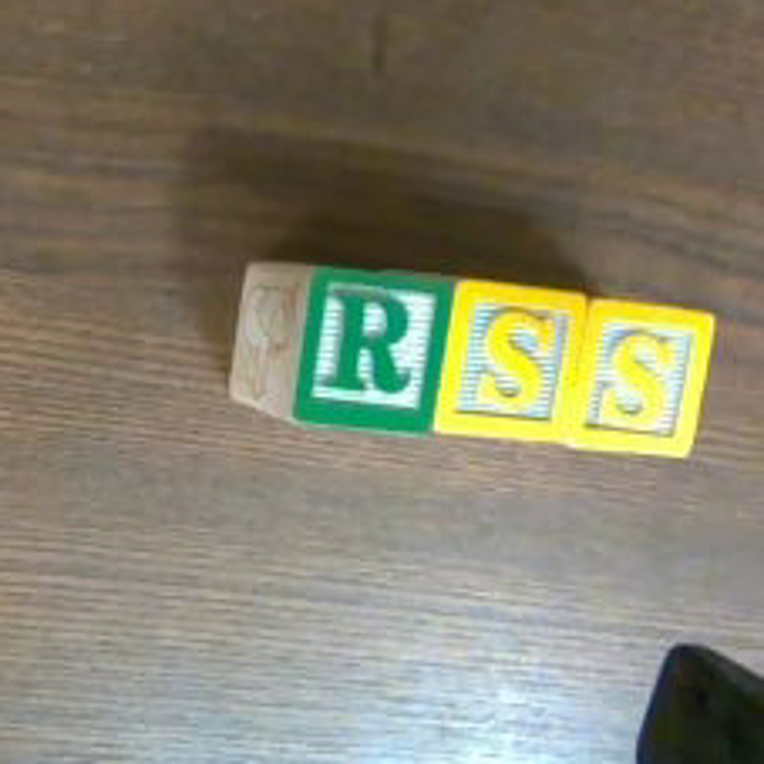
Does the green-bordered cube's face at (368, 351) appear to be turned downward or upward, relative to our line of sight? Downward.
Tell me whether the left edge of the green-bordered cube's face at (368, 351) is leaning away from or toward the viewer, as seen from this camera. Toward the viewer.
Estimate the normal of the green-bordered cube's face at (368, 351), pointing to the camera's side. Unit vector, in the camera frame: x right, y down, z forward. x=0.48, y=0.16, z=-0.86
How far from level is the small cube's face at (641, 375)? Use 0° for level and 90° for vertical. 1 degree.
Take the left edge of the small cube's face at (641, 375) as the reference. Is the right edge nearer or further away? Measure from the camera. Further away.
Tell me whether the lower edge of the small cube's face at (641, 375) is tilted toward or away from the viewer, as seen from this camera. Away from the viewer.
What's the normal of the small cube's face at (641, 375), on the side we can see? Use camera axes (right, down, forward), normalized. x=0.49, y=0.16, z=-0.85
